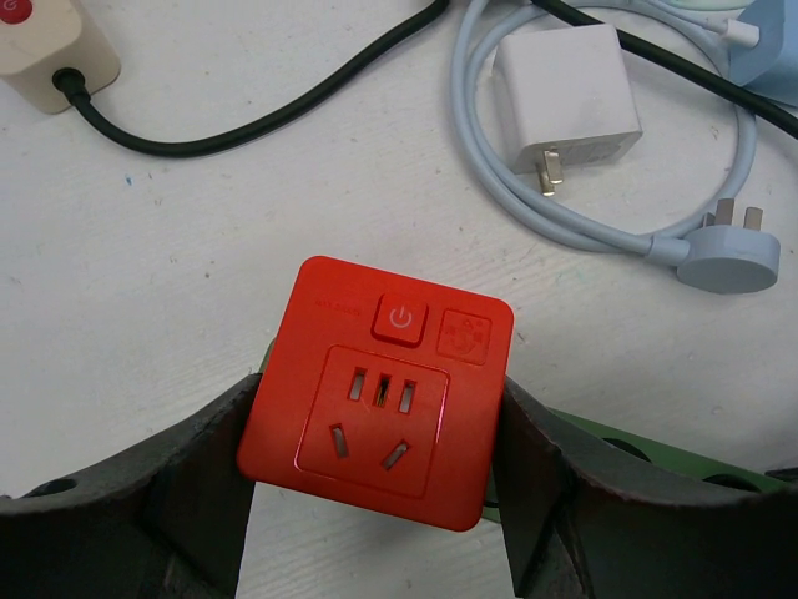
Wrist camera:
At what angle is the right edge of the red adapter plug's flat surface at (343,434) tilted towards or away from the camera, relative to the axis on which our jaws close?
away by 1 deg

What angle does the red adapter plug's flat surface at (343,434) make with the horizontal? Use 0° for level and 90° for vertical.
7 deg

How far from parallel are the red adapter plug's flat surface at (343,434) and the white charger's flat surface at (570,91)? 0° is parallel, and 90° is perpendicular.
8 deg

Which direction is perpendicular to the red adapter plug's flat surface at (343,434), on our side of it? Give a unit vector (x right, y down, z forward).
(0.01, -0.31, -0.95)

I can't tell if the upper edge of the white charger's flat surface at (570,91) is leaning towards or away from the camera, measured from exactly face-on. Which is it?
away

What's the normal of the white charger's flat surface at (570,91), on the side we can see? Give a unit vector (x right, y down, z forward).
(-0.03, -0.18, -0.98)

